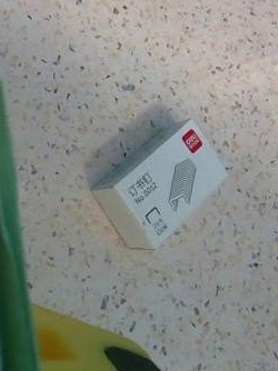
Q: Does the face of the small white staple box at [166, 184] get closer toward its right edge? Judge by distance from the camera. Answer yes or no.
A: No
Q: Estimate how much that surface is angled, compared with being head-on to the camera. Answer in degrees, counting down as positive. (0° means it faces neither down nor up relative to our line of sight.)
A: -10
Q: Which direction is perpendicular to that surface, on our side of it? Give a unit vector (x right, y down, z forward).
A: [0.67, -0.12, -0.74]
